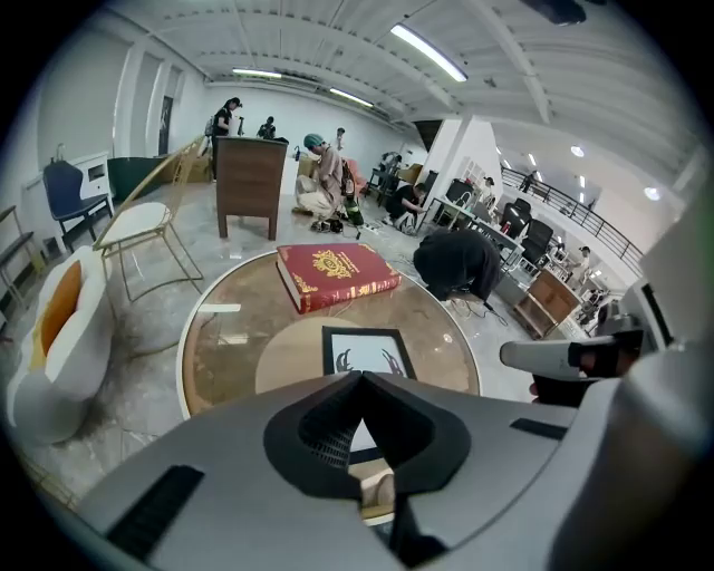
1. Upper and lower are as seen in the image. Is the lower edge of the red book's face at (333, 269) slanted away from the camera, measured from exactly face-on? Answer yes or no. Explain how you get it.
Normal (right, down, forward): [0.32, -0.74, -0.59]
Result: No
